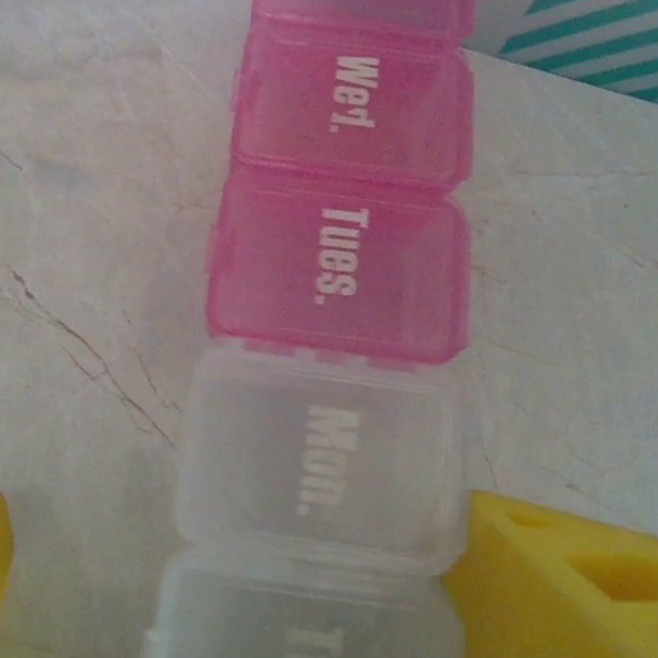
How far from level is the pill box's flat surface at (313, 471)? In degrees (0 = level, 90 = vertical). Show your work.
Normal (right, down, forward): x=0.17, y=-0.10, z=-0.98
Up: x=0.19, y=-0.23, z=-0.95
Result: 8 degrees.

